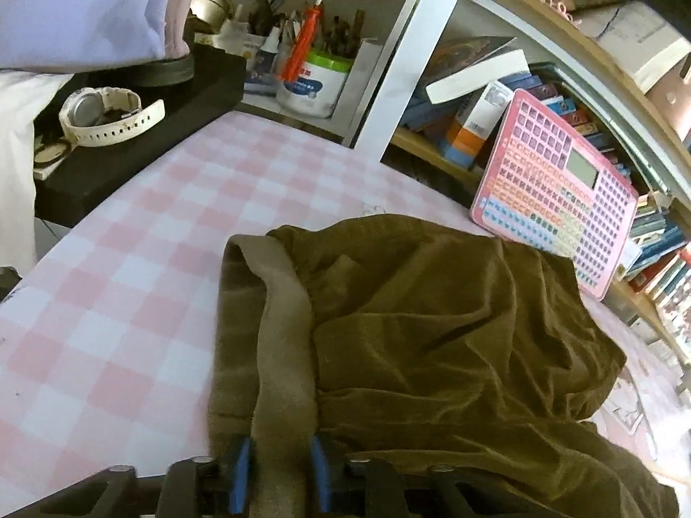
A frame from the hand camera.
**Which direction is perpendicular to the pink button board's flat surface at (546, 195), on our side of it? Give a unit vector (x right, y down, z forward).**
x=0.15, y=0.22, z=-0.96

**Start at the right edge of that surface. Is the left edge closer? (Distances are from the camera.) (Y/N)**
Y

